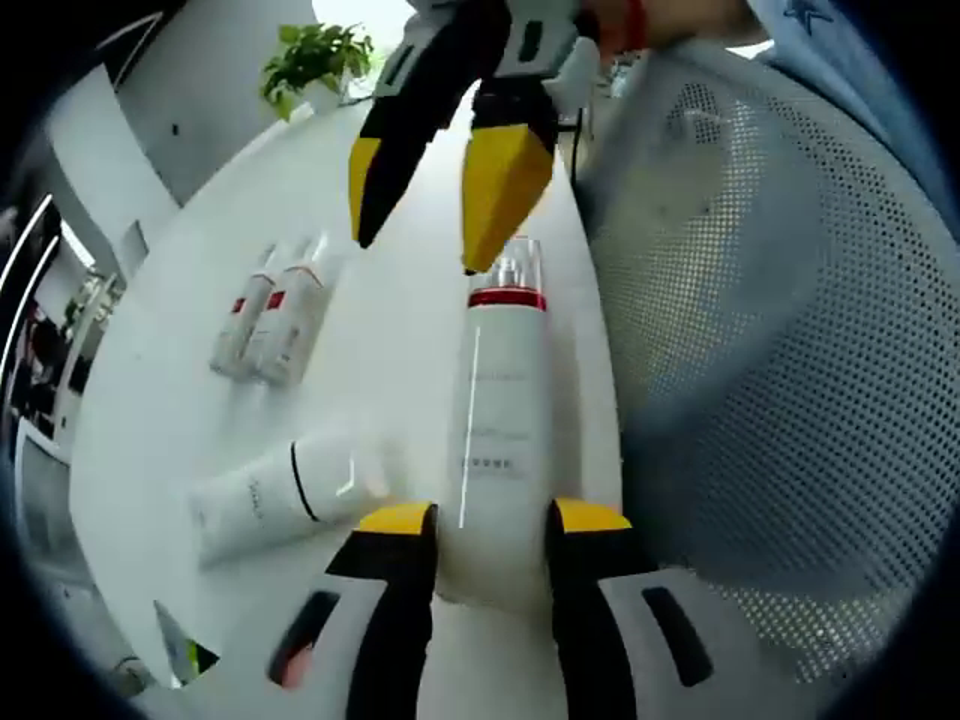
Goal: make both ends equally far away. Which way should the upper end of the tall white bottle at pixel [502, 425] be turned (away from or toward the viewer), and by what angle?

Turn it toward the viewer by 30°

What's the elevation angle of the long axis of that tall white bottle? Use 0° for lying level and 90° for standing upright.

4°

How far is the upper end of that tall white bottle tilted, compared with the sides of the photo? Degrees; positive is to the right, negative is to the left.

3

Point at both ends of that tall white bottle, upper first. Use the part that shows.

[508, 237] and [491, 611]

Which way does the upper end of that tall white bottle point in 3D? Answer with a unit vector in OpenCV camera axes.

x=0.07, y=-0.85, z=0.53

